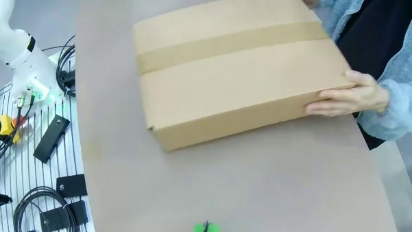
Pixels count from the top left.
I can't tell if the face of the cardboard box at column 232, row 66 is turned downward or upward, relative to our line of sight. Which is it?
Upward.
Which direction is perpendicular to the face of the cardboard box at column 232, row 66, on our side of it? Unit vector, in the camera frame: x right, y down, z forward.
(-0.10, -0.45, -0.89)
